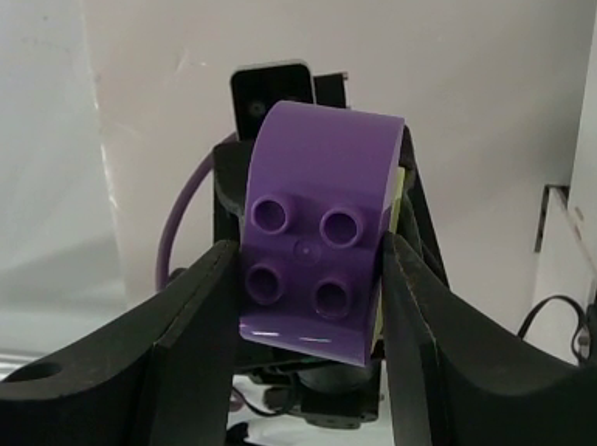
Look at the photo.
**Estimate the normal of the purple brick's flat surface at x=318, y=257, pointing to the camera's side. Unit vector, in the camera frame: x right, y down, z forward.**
x=-0.20, y=0.17, z=-0.97

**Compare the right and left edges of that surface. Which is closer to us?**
right

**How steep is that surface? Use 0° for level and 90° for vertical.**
88 degrees

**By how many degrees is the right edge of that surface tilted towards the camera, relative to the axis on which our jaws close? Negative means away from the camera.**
8

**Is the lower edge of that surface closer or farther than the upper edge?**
farther

